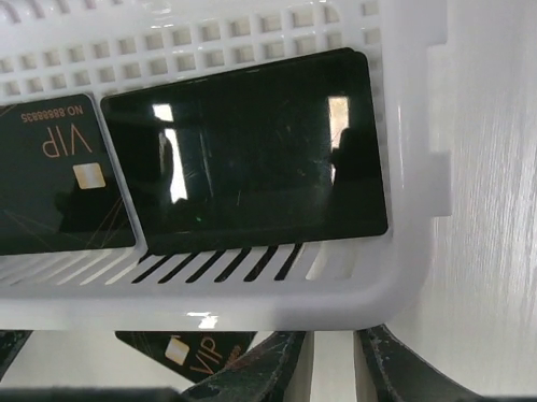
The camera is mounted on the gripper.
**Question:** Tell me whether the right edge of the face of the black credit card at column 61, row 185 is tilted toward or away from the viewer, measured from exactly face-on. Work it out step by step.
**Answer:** Normal (right, down, forward): (-0.38, 0.21, -0.90)
Result: Toward.

